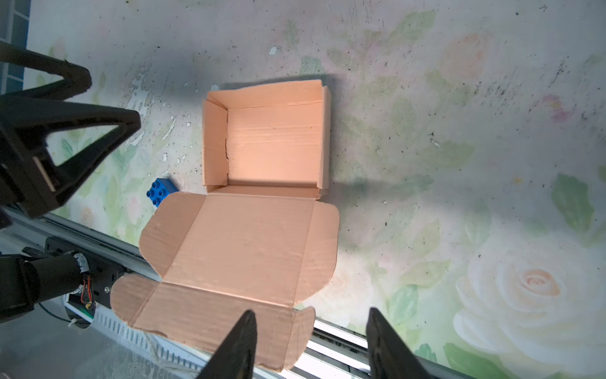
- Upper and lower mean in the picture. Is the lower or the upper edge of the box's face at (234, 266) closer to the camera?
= lower
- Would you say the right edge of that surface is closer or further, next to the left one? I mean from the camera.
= closer
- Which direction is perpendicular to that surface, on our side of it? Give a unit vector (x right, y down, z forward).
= x=-0.21, y=-0.64, z=-0.74
